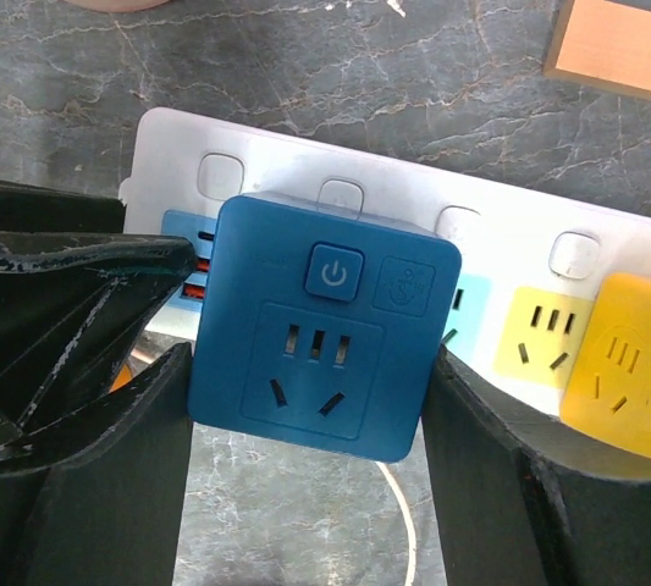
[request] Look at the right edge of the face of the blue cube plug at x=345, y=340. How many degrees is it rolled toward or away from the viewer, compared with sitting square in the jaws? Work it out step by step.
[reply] Normal (right, down, forward): x=0.01, y=0.18, z=-0.98
Line between the fingertips: x=1.00, y=0.00, z=0.02
Result: toward by 1°
